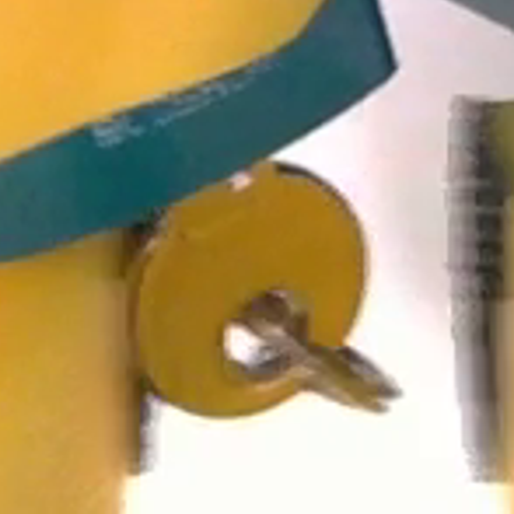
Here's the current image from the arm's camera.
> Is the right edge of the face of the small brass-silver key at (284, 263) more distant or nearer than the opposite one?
more distant
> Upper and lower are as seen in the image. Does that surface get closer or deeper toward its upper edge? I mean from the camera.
closer
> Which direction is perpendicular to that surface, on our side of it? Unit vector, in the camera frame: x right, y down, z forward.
x=0.55, y=0.44, z=-0.71
